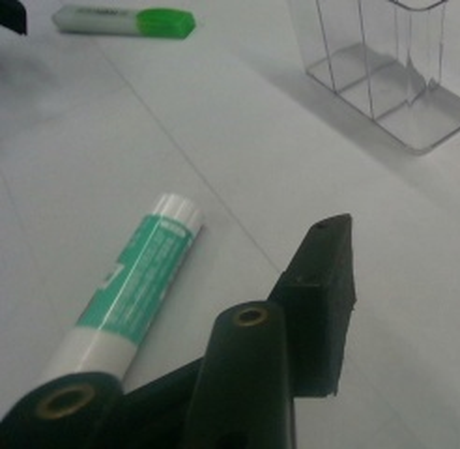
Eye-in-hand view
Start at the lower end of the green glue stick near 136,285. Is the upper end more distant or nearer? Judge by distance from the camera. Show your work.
Ends: upper 184,198; lower 78,389
Axis, lower to upper (right, down, forward): [0.33, -0.81, 0.49]
Result: more distant
